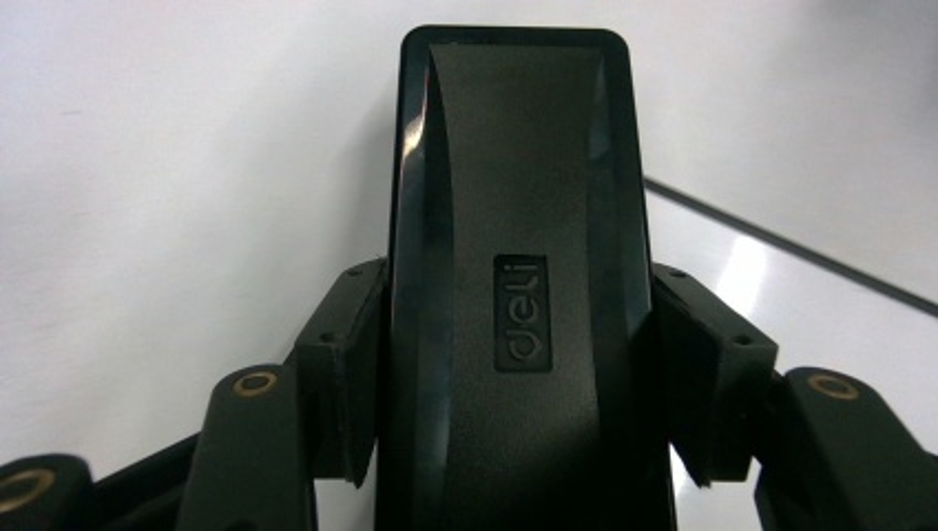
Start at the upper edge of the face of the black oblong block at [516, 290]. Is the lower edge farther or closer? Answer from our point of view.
closer
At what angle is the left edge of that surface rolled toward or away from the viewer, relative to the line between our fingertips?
1° toward
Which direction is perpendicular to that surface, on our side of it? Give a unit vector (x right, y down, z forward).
[0.02, -0.26, -0.96]
